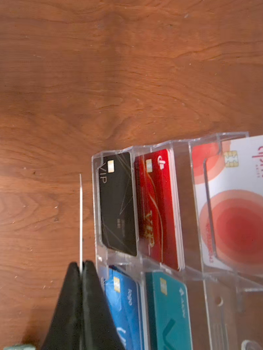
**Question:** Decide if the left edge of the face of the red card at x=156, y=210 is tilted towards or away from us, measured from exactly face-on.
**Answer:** away

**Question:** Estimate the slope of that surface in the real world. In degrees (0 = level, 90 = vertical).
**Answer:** 76°

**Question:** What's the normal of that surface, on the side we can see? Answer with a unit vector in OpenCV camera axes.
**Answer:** [-0.86, 0.02, -0.51]

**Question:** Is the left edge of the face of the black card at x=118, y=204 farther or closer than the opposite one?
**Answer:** farther

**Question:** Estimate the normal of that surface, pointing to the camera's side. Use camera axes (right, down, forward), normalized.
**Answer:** [-0.69, 0.00, -0.72]

